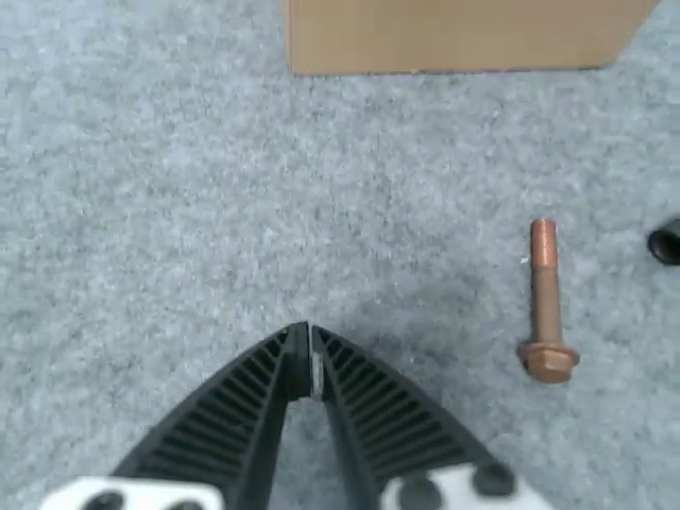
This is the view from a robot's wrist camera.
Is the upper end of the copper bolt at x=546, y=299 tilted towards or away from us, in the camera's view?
Away
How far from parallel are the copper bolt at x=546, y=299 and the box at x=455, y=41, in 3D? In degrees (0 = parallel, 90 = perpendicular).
71°
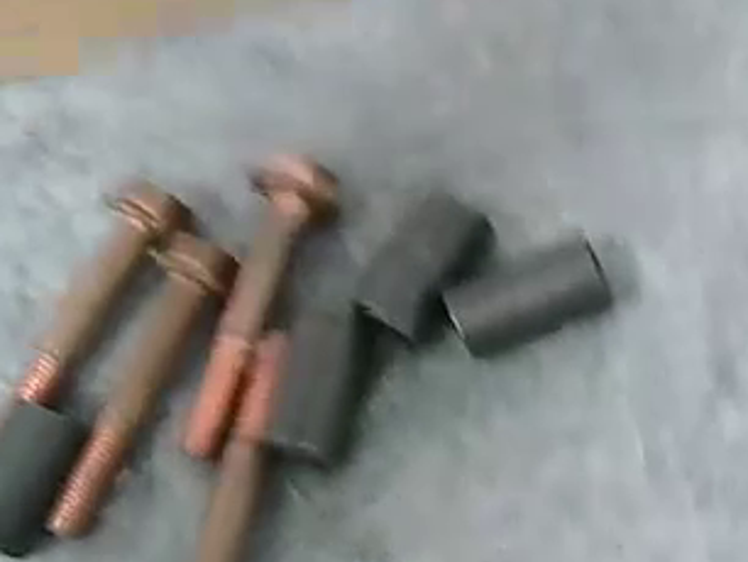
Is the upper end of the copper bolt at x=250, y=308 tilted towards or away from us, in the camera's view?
Away
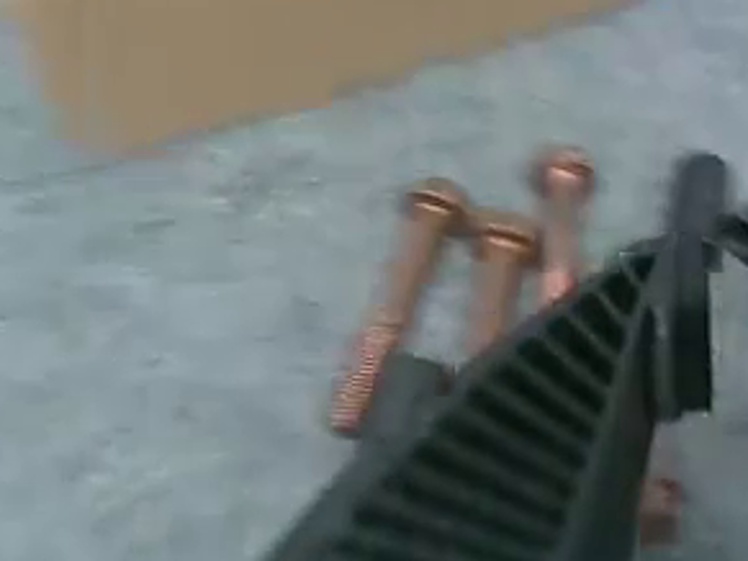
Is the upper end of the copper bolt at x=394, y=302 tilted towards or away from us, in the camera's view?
Away
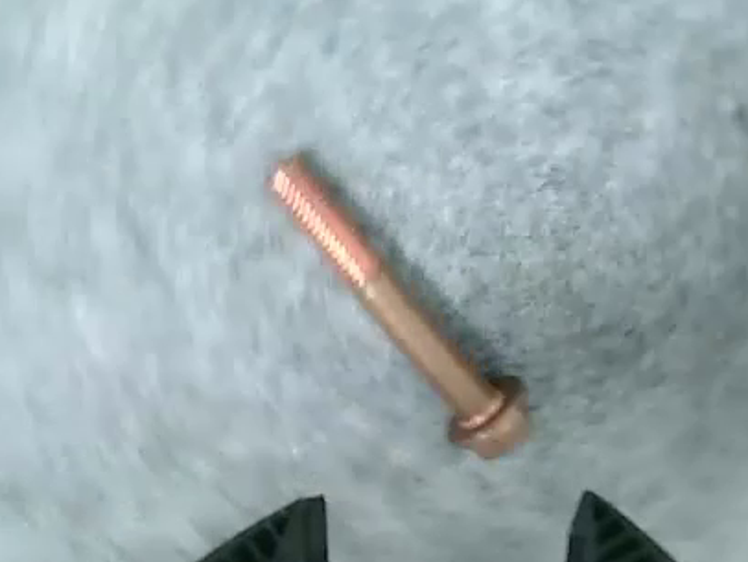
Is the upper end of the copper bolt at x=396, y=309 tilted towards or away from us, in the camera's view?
Towards
